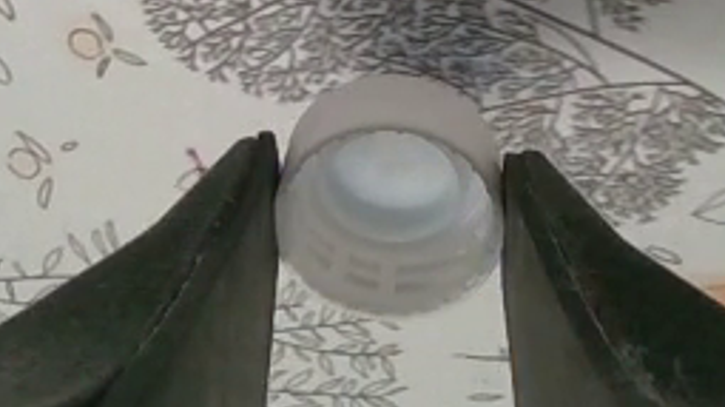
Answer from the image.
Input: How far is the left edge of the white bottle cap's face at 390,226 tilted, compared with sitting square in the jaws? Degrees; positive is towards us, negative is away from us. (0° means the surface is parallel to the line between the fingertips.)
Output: 4
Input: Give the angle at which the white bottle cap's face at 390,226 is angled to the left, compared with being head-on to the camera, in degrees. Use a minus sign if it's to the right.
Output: -3
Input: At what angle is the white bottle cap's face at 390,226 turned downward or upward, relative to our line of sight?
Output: downward by 16 deg
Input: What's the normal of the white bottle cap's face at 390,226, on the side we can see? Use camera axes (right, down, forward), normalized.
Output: x=0.03, y=0.25, z=-0.97
